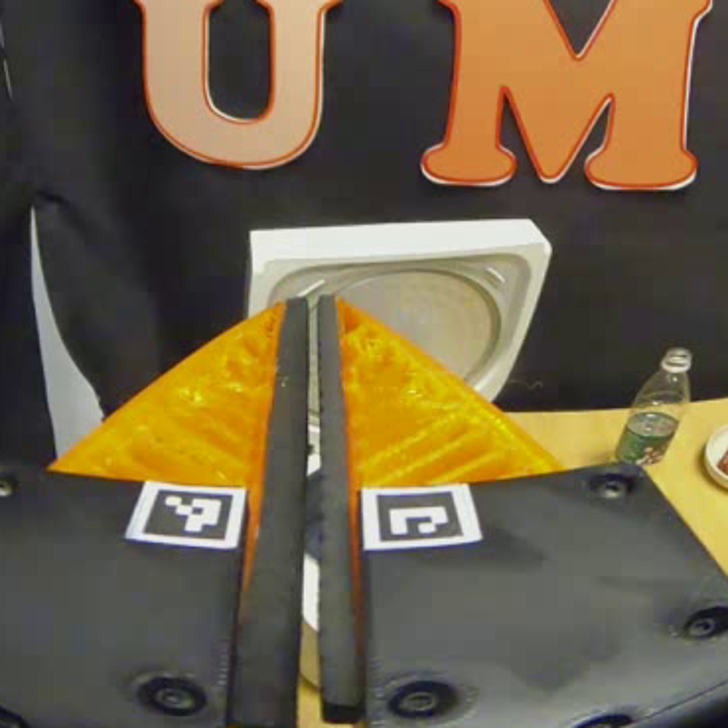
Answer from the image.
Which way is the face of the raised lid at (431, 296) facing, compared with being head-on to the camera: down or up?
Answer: Down.
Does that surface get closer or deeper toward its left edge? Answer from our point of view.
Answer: Closer.
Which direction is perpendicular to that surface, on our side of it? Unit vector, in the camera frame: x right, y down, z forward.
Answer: [0.21, 0.71, -0.67]
